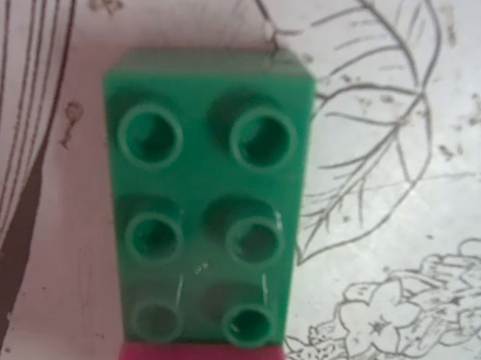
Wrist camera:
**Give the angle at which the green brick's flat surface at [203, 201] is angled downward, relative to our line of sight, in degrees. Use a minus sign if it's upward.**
27

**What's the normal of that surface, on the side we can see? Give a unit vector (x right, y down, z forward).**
x=0.06, y=0.42, z=-0.91

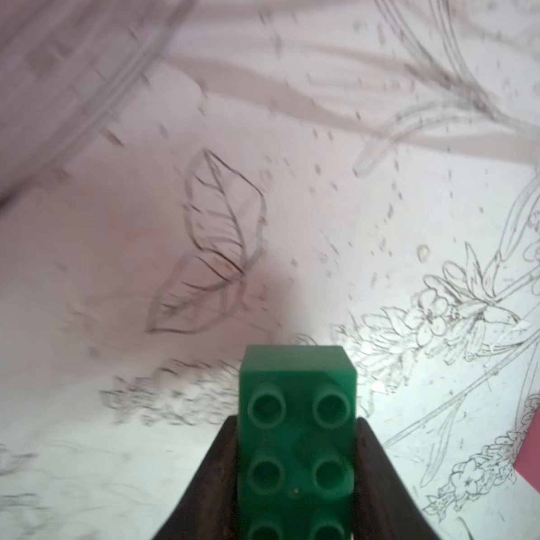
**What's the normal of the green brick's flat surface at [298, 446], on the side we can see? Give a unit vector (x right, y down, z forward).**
x=-0.08, y=0.01, z=-1.00

